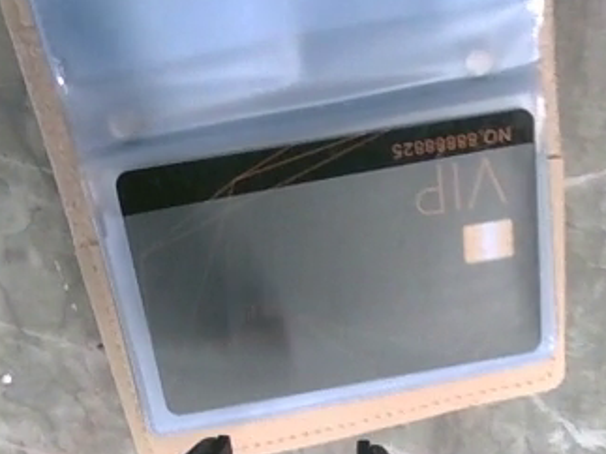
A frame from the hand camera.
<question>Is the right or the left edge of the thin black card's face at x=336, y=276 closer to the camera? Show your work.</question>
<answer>Normal (right, down, forward): [0.11, 0.24, -0.96]
Result: The left edge.</answer>
